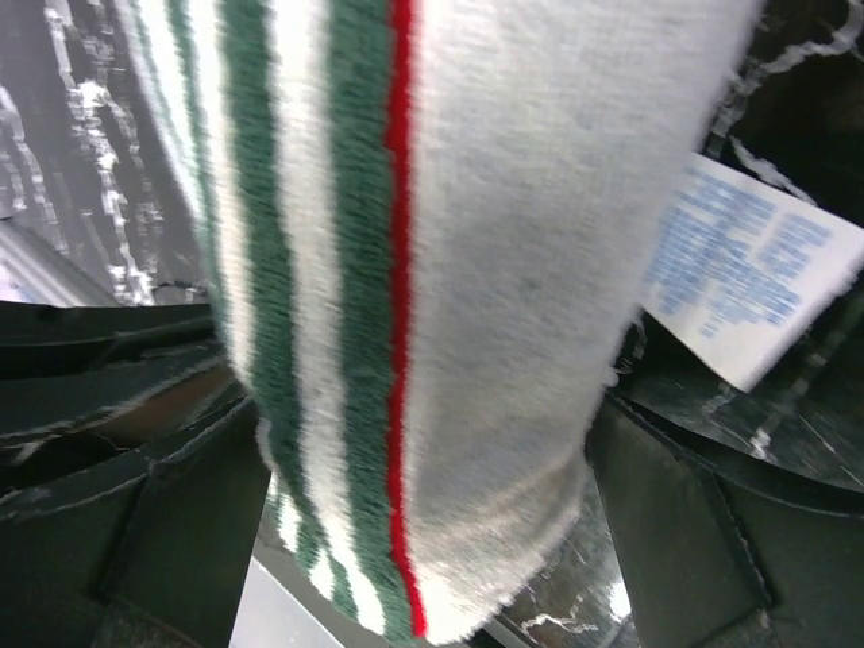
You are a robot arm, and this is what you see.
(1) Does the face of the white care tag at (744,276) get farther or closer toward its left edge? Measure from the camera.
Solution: farther
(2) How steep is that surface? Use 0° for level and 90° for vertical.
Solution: 0°
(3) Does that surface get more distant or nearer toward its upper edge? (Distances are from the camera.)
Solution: nearer
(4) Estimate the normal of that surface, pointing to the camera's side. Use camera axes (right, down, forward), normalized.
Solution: (-0.62, 0.38, -0.69)
